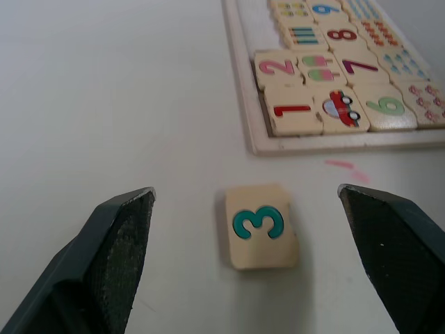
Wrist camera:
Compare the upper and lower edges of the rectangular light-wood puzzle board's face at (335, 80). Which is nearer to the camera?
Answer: Lower.
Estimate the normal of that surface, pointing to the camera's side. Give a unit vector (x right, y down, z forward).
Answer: x=0.01, y=-0.57, z=-0.82
